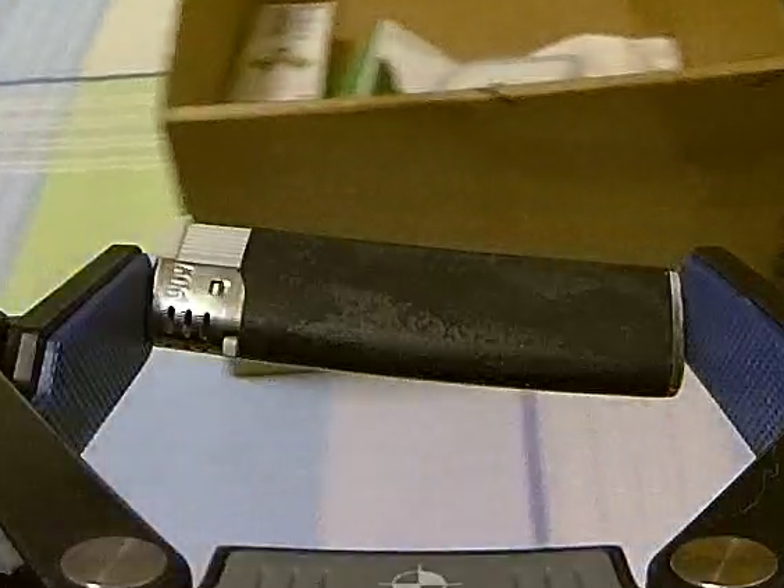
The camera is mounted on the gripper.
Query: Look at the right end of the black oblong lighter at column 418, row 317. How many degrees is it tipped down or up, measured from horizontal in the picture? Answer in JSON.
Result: {"direction": "down", "degrees": 6}
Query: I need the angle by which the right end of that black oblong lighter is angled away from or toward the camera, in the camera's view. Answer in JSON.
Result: {"direction": "toward", "degrees": 1}
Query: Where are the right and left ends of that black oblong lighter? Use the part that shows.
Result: column 684, row 340 and column 154, row 281
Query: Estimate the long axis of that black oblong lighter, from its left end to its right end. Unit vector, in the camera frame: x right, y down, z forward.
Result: x=0.99, y=0.12, z=-0.05
